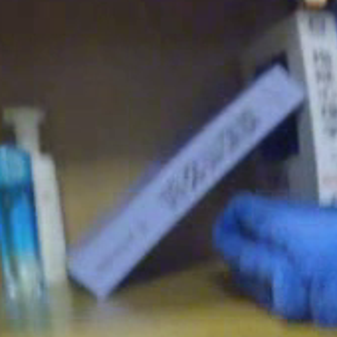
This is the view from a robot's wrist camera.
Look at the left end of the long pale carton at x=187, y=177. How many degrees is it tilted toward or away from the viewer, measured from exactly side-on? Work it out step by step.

Ends: left x=81, y=287; right x=296, y=72
Axis, right to left (right, down, forward): x=-0.63, y=0.75, z=-0.18
Result: 12 deg toward the viewer

